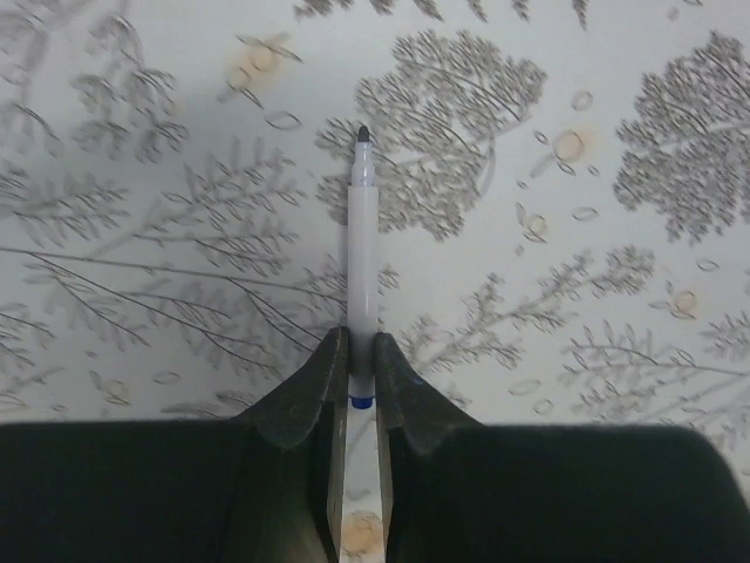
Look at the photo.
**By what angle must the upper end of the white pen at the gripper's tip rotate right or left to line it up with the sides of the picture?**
turn it left by 1°

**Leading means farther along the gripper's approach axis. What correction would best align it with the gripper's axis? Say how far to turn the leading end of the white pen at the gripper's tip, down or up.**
turn it down by 53°

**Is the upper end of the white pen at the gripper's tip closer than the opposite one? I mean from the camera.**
yep

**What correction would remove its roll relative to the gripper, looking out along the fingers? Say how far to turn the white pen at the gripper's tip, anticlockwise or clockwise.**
turn it anticlockwise by 1°

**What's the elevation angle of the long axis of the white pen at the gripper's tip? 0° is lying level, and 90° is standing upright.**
2°

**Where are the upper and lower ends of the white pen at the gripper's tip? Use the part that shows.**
(364, 126) and (361, 408)

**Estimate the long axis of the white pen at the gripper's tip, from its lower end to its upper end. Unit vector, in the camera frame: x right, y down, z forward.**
(0.02, -0.98, -0.22)

